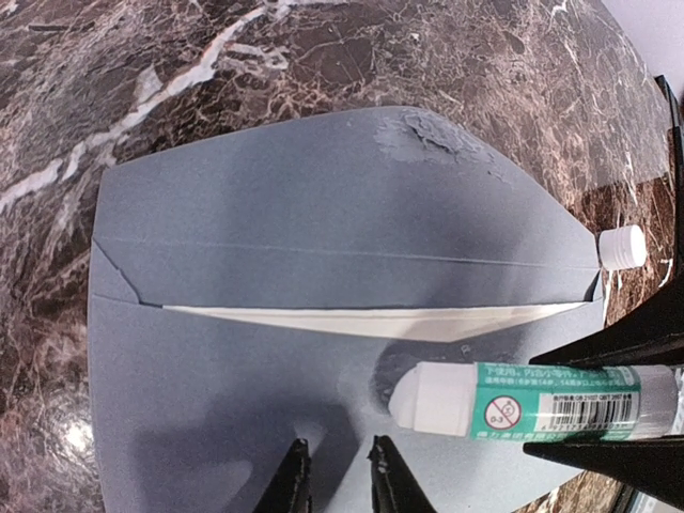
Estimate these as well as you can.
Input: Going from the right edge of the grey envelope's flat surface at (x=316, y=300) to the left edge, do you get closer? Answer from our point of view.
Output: Yes
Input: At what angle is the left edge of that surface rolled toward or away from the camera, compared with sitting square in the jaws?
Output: Toward the camera by 22 degrees
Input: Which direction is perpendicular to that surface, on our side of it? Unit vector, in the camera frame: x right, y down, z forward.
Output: x=0.38, y=-0.14, z=-0.91
